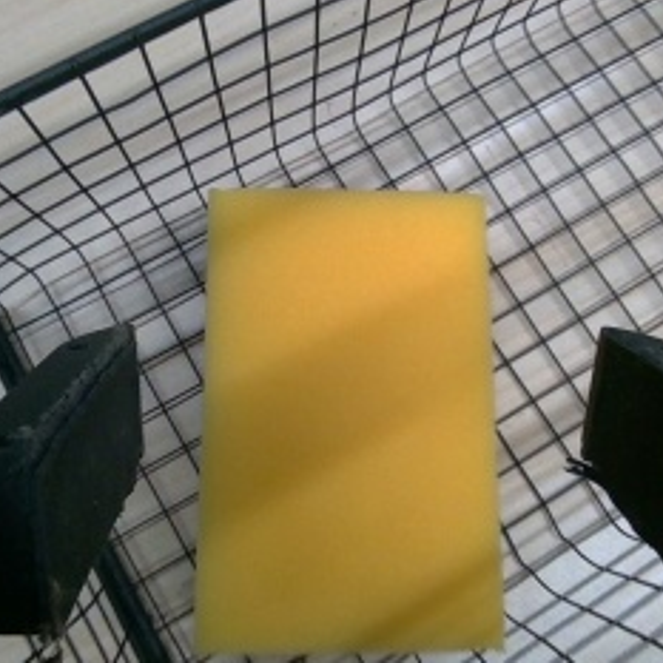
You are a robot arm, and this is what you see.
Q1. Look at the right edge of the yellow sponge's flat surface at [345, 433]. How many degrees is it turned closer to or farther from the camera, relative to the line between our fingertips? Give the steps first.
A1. Normal (right, down, forward): [0.07, -0.16, -0.98]
Line between the fingertips: [1.00, 0.00, 0.03]
Result: farther by 2°

